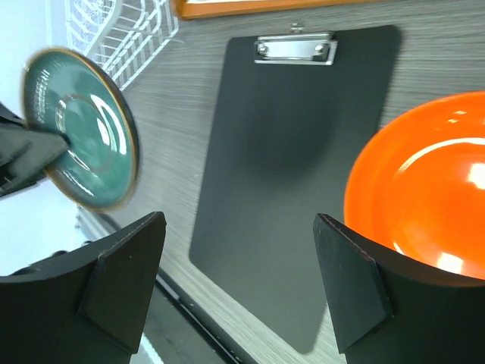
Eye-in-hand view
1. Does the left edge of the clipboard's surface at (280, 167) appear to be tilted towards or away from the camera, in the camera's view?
Away from the camera.
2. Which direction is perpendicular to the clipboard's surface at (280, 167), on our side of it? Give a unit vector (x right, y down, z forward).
[-0.72, 0.01, -0.69]
